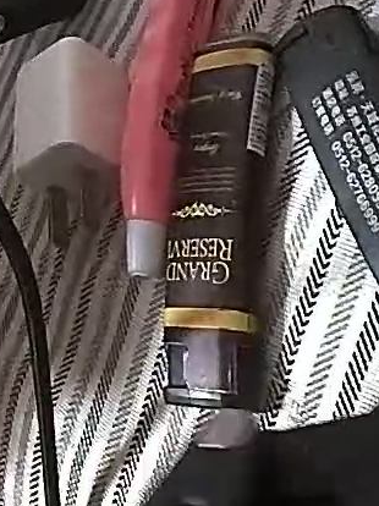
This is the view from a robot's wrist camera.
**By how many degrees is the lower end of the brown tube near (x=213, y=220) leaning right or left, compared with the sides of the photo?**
5° left

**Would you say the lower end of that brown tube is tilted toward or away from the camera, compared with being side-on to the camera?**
toward

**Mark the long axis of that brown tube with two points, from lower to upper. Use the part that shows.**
(x=208, y=408) and (x=239, y=32)

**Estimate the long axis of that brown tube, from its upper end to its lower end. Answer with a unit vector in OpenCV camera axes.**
(-0.12, 0.98, -0.18)

